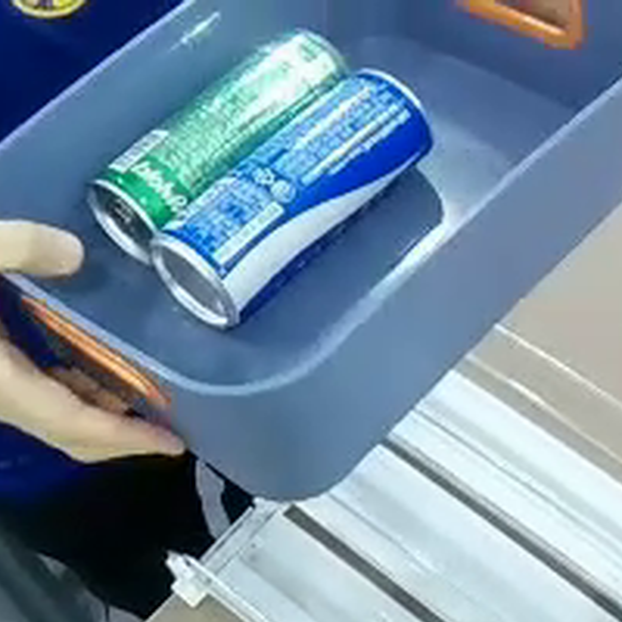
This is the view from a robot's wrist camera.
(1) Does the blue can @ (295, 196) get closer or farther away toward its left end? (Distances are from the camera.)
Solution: closer
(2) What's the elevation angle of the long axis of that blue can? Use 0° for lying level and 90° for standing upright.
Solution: 1 deg
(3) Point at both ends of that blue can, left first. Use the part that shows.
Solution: (180, 301) and (413, 95)
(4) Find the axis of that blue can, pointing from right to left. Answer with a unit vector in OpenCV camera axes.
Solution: x=-0.67, y=0.66, z=-0.35
